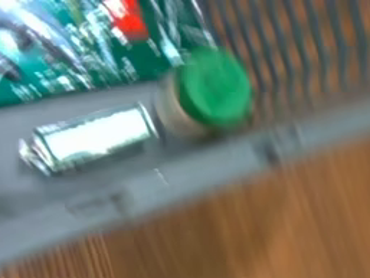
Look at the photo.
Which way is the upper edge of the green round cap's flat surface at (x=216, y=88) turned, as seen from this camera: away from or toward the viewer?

away

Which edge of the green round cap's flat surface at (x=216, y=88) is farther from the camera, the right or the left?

right

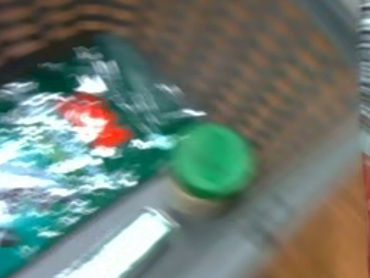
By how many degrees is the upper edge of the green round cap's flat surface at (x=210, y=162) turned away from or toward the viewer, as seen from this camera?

away by 21°

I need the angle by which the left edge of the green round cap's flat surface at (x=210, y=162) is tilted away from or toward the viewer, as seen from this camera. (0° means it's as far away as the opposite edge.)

toward by 2°

